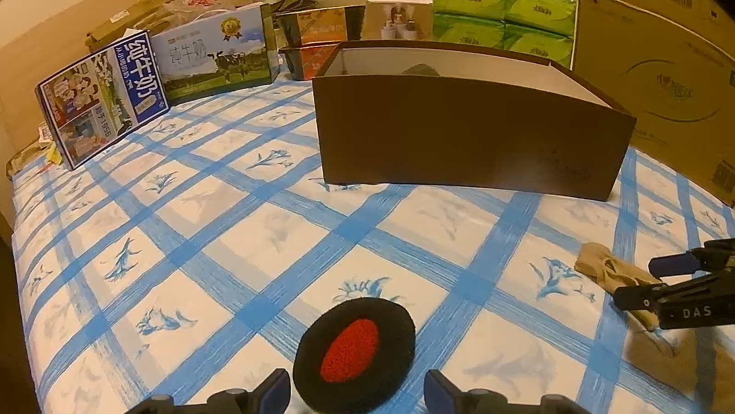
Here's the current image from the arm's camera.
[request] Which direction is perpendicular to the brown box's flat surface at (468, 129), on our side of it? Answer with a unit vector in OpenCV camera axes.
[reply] x=-0.04, y=0.59, z=-0.81
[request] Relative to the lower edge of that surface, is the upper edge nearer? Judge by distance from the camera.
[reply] yes
